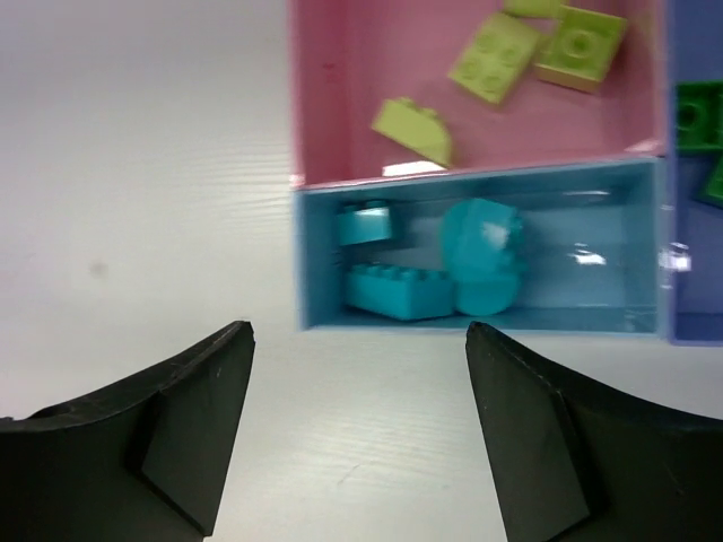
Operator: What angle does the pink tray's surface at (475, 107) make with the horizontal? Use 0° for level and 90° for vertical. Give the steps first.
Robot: Normal (right, down, forward): (-0.35, 0.05, -0.94)
Up: (-0.35, 0.06, -0.93)
Result: 1 degree
